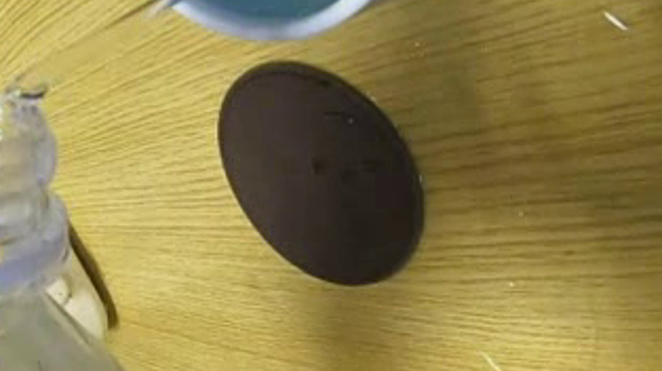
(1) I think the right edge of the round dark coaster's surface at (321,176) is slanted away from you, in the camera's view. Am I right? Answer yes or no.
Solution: no
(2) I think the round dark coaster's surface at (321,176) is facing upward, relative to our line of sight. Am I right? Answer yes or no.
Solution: no
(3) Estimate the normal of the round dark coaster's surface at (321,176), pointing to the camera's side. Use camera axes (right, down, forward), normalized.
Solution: (-0.56, 0.40, -0.73)
